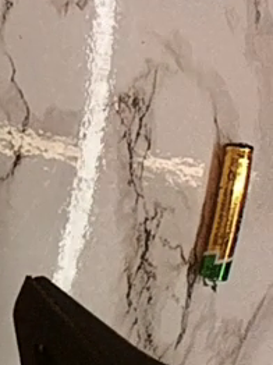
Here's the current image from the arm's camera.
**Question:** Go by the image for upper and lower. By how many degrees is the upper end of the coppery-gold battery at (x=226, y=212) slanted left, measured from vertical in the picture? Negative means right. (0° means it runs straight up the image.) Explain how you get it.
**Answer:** Ends: upper (x=236, y=143); lower (x=212, y=280)
Result: -10

